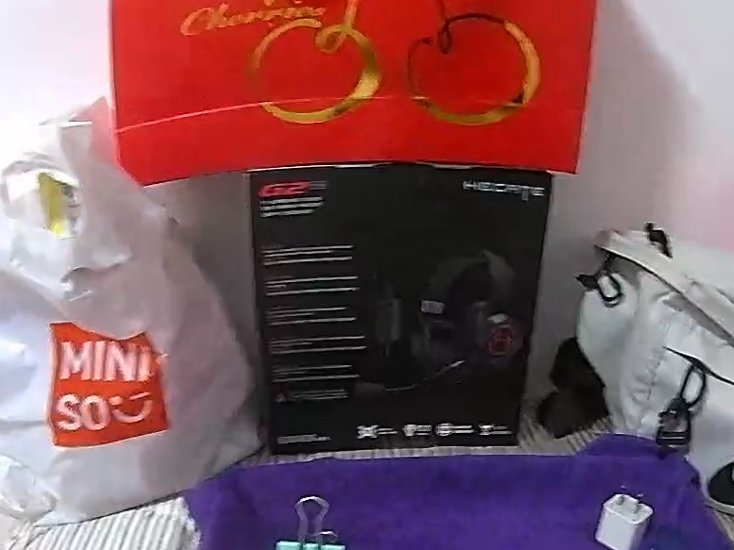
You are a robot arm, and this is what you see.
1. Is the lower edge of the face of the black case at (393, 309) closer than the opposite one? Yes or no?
no
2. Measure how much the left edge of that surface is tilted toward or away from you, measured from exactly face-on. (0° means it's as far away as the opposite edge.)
5° toward
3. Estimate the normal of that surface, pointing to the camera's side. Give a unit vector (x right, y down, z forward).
(0.04, 0.26, -0.96)
